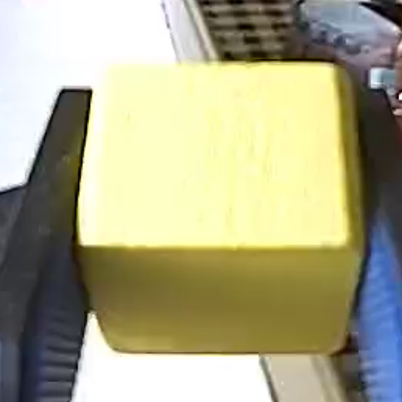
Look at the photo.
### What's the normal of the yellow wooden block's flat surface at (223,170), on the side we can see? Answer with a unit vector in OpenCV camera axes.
x=-0.02, y=-0.47, z=-0.88

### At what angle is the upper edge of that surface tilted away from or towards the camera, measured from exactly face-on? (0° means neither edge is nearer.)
Away by 30°.

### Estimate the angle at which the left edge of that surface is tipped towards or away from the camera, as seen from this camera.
0°.

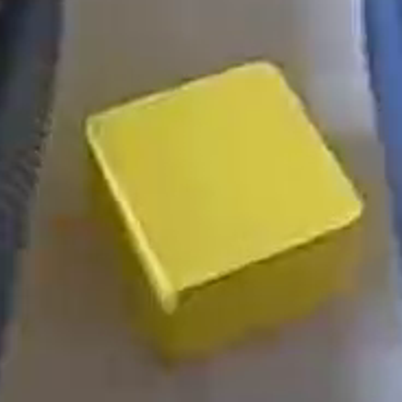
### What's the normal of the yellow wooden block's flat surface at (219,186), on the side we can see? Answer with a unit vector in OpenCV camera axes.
x=0.01, y=-0.47, z=-0.88

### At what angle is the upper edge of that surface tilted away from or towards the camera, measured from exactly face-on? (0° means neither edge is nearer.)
Away by 29°.

